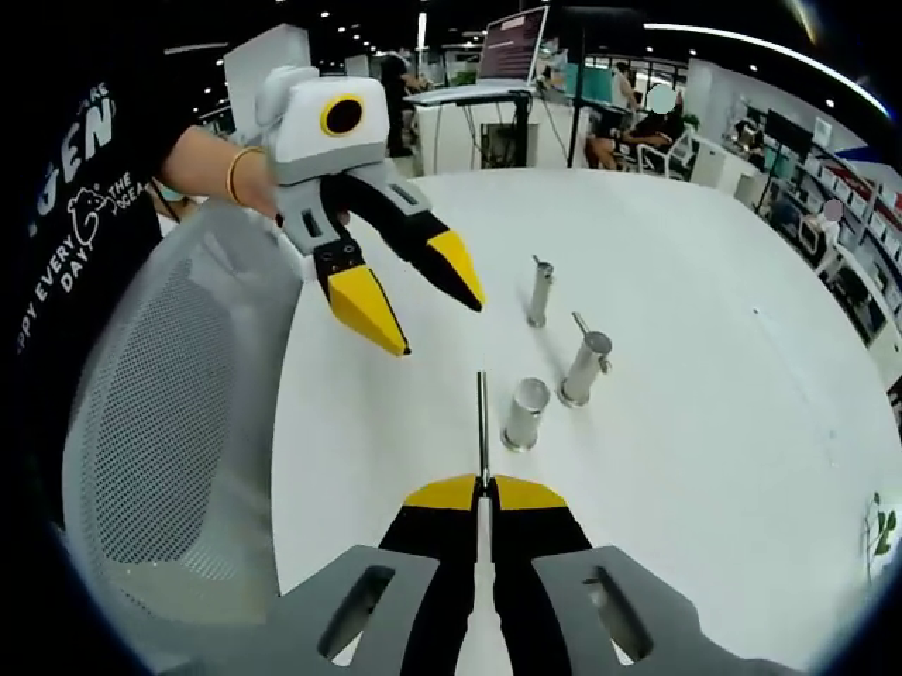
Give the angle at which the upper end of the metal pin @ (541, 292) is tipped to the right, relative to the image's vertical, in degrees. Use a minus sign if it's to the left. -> 11
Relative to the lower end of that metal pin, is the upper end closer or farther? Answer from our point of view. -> closer
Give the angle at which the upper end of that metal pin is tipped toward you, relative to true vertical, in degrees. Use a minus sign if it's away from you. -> 1
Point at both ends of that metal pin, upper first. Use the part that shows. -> (547, 258) and (534, 326)
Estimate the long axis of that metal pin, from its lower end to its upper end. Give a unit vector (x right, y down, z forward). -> (-0.07, -0.63, -0.77)
